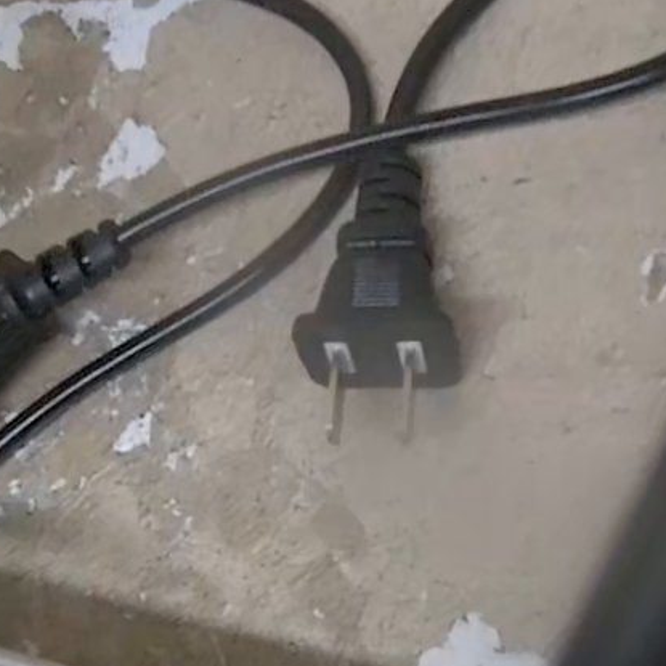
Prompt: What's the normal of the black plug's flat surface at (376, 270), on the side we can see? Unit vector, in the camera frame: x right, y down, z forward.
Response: [-0.18, -0.59, -0.79]

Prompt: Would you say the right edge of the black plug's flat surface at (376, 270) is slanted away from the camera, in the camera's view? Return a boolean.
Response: false

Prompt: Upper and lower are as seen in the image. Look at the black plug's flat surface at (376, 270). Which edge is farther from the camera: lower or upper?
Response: the upper edge

